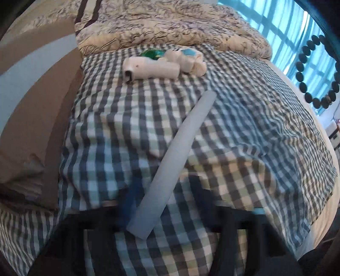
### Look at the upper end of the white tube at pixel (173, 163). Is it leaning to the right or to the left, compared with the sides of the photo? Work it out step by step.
Ends: upper (208, 89); lower (134, 235)
Result: to the right

